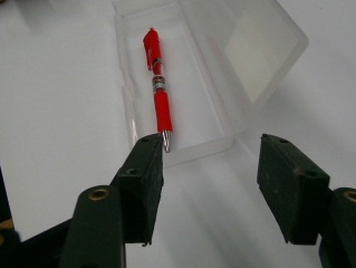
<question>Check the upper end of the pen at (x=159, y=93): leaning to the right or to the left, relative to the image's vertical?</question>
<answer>left</answer>
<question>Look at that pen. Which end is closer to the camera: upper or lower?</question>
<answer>lower</answer>
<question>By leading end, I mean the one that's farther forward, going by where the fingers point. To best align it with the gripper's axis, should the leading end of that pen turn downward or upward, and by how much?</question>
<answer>turn it down by 40°</answer>
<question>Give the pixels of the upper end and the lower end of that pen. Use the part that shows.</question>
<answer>(x=149, y=28) and (x=169, y=152)</answer>
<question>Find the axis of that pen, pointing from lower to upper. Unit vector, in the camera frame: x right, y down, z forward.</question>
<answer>(-0.16, -0.83, 0.53)</answer>
